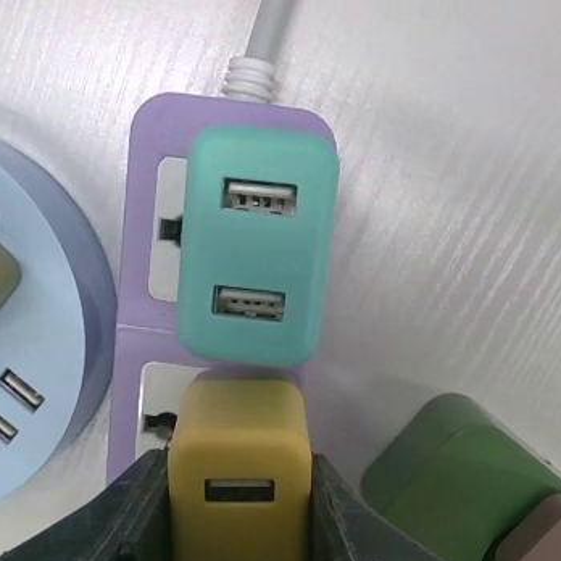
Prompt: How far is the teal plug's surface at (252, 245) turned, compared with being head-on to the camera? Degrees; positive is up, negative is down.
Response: -4

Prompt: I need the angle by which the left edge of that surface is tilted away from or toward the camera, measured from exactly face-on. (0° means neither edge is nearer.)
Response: away by 6 deg

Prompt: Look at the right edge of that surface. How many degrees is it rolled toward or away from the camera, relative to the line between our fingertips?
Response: toward by 4 deg

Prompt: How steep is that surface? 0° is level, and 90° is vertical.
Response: 3 deg

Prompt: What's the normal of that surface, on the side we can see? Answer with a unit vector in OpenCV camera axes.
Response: [-0.06, 0.13, -0.99]

